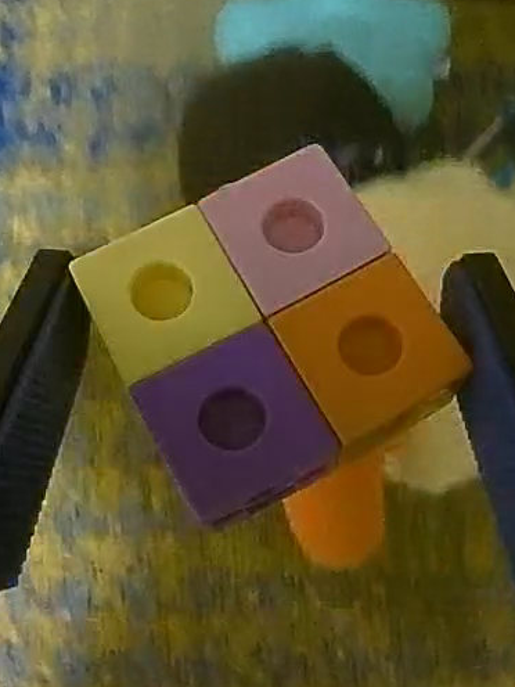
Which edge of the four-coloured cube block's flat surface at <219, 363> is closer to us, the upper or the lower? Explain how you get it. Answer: Normal (right, down, forward): [-0.03, -0.27, -0.96]
Result: lower
